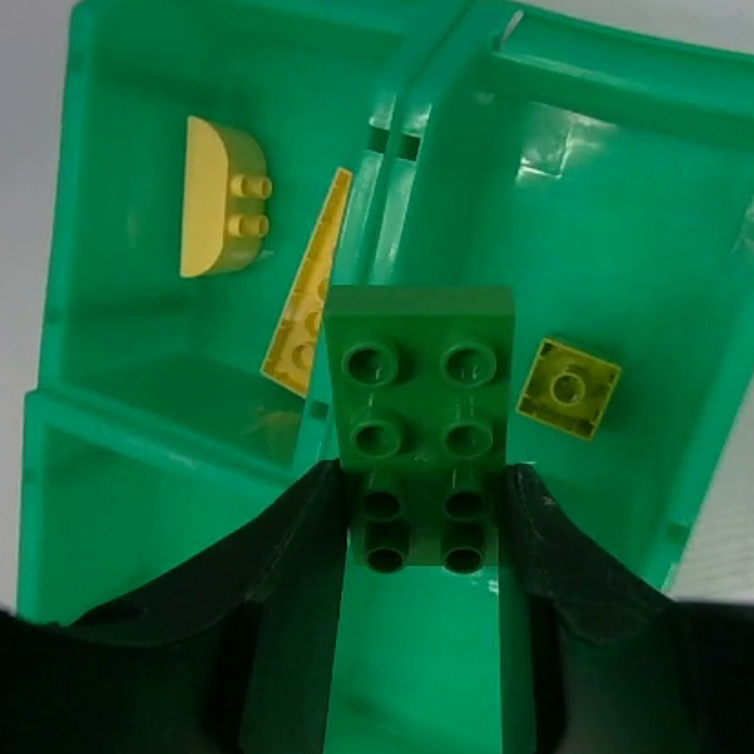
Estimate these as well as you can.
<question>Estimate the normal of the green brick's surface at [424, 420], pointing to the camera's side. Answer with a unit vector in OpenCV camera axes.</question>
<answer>x=-0.10, y=0.54, z=-0.84</answer>
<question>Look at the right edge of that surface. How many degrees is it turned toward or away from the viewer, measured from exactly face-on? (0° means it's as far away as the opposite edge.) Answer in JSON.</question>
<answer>{"direction": "toward", "degrees": 3}</answer>
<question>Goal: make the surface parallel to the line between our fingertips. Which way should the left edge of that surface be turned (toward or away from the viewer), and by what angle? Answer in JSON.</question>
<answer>{"turn": "toward", "degrees": 1}</answer>
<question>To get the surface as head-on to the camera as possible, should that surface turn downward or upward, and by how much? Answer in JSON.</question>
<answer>{"turn": "up", "degrees": 36}</answer>
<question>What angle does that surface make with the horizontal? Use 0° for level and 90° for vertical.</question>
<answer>26°.</answer>
